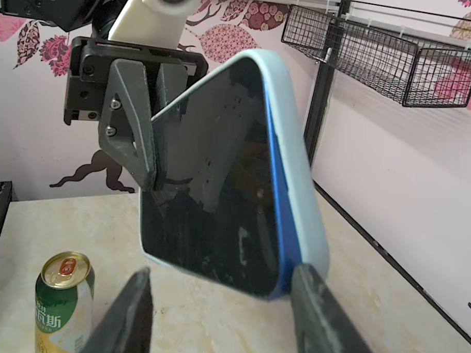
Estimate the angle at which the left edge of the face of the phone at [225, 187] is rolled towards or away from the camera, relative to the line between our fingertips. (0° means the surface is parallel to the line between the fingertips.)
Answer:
away by 64°
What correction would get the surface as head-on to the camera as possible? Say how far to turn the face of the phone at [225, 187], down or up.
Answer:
turn it up by 5°
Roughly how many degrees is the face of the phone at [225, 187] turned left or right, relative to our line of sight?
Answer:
left by 63°
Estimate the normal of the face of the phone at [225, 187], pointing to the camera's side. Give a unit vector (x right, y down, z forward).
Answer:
x=-0.87, y=0.03, z=-0.49
